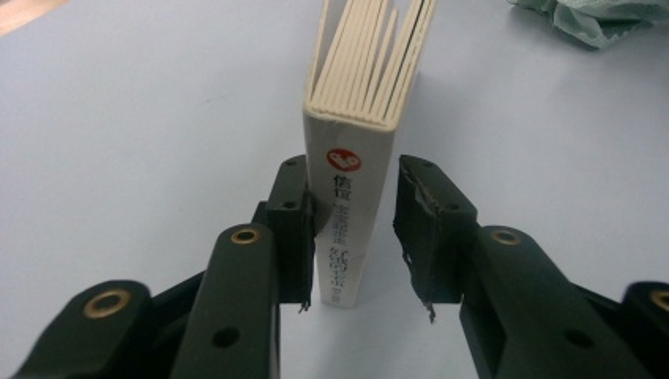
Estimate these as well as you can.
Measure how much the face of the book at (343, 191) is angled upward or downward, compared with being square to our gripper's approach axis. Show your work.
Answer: Normal (right, down, forward): (-0.18, 0.76, -0.63)
Fingers: (0.00, -0.30, 0.95)
Result: 33 deg downward
